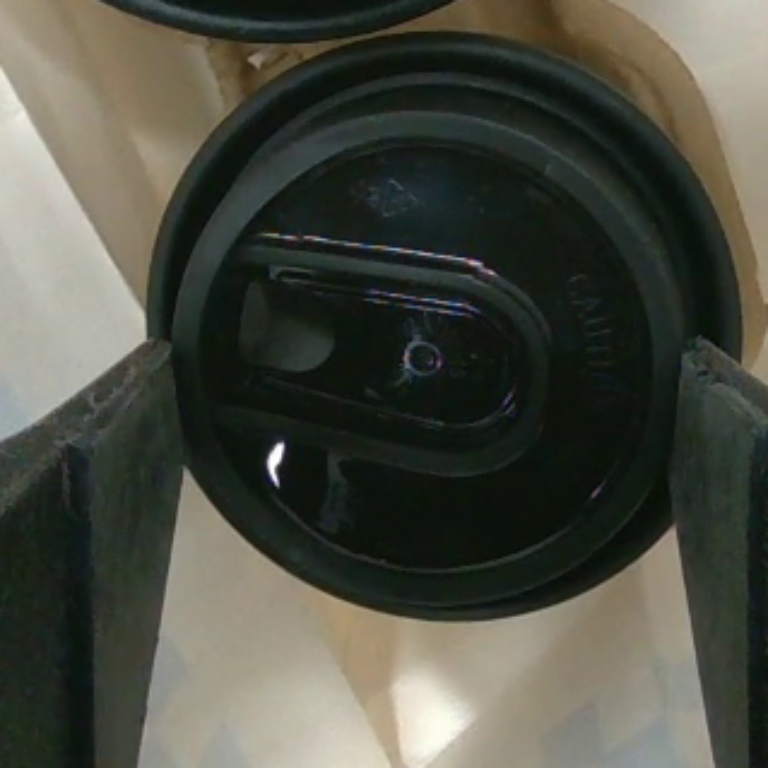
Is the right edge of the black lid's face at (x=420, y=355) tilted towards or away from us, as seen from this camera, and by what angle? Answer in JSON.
{"direction": "towards", "degrees": 6}
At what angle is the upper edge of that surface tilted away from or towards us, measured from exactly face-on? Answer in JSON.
{"direction": "towards", "degrees": 20}
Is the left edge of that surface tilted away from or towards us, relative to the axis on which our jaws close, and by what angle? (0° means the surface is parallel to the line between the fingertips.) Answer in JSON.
{"direction": "away", "degrees": 5}
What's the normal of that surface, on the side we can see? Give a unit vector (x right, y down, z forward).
[-0.13, 0.37, -0.92]
